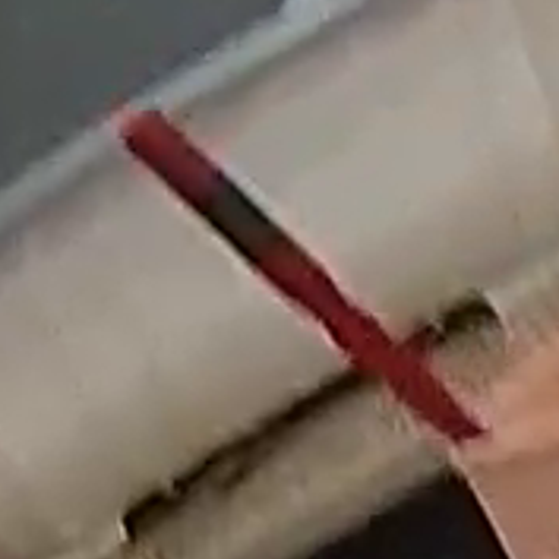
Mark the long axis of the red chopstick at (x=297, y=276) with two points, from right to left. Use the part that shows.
(x=473, y=439) and (x=125, y=113)
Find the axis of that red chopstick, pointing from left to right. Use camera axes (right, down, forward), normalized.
(0.74, 0.66, 0.15)
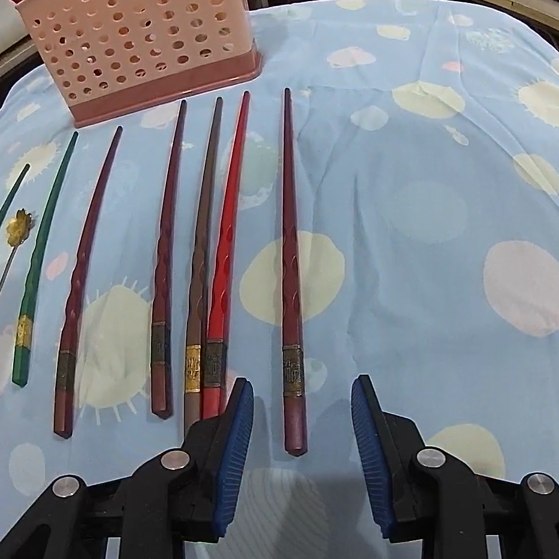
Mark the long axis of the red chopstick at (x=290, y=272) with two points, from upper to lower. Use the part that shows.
(x=287, y=88) and (x=296, y=456)
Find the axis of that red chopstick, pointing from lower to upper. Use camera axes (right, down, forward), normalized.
(0.00, -0.83, 0.55)
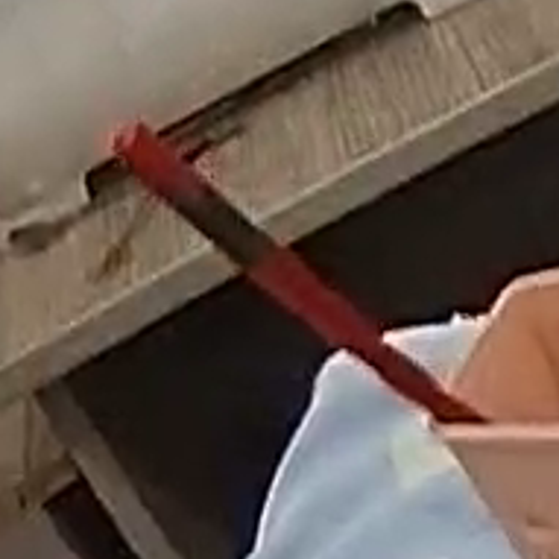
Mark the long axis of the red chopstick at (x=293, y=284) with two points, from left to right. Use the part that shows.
(x=120, y=132) and (x=473, y=431)
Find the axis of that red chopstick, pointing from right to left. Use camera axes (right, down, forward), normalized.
(-0.73, -0.58, -0.37)
